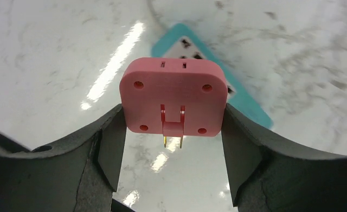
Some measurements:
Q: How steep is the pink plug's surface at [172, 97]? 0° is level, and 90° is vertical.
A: 22 degrees
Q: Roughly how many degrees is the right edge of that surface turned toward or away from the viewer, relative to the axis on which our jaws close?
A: 4 degrees toward
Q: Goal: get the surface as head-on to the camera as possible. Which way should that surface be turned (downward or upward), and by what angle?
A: turn it 37 degrees up
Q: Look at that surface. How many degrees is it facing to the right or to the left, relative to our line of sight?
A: 6 degrees left
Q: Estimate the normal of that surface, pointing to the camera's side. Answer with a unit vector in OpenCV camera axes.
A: x=-0.08, y=0.63, z=-0.77
